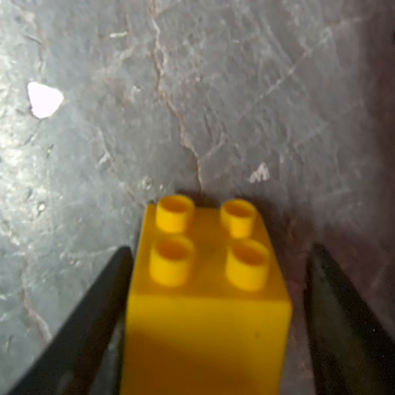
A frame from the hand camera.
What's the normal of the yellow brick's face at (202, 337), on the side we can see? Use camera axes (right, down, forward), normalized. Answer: x=0.02, y=0.48, z=-0.88
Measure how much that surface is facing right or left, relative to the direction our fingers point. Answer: Right by 3 degrees
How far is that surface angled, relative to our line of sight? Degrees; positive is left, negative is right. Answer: -3
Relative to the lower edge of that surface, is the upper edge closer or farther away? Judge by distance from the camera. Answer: Closer
